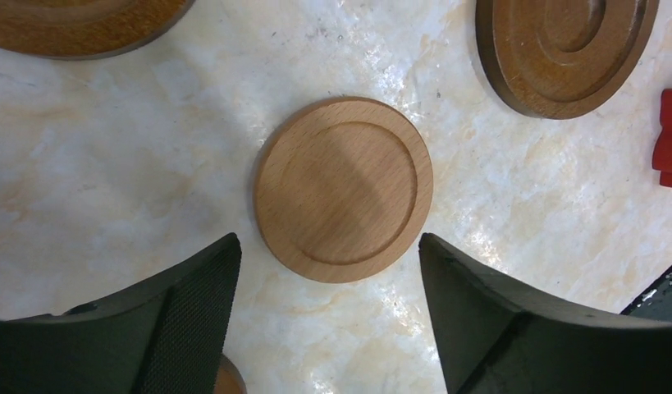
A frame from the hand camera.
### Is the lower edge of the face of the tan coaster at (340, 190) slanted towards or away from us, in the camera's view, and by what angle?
away by 16 degrees

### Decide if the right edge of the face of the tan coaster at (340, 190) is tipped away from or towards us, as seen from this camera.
away

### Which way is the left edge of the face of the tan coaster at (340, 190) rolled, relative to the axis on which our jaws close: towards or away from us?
towards

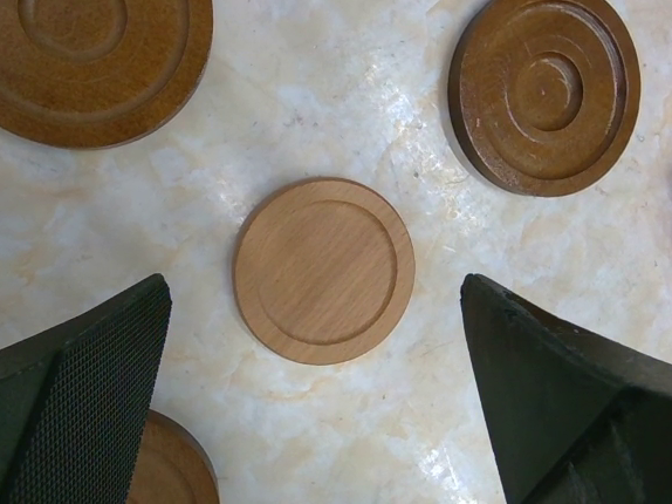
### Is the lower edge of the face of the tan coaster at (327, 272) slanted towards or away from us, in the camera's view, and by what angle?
away by 11 degrees

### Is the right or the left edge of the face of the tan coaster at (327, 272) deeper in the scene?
right

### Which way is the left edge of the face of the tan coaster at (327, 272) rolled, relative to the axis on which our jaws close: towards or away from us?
towards

